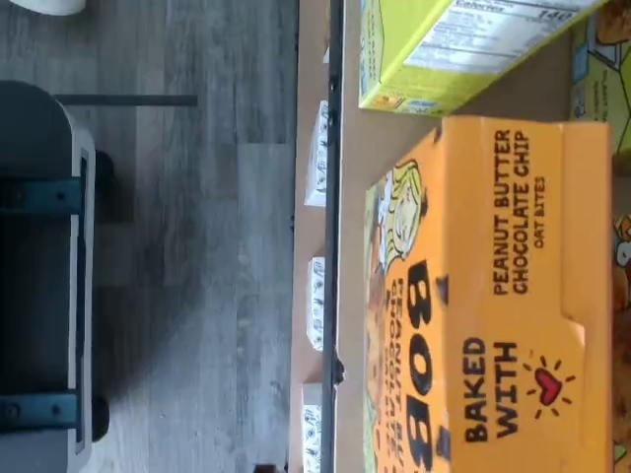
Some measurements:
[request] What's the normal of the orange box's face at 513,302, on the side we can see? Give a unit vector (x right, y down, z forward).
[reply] x=0.06, y=-0.06, z=-1.00
